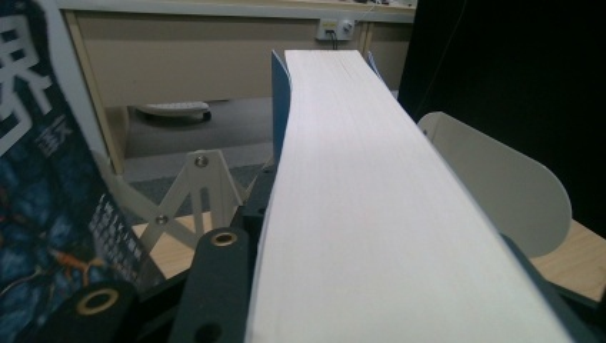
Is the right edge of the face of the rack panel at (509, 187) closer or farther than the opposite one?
closer
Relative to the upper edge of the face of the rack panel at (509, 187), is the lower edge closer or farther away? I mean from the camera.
farther away
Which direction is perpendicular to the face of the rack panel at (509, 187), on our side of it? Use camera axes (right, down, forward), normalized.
[-0.91, 0.14, -0.38]
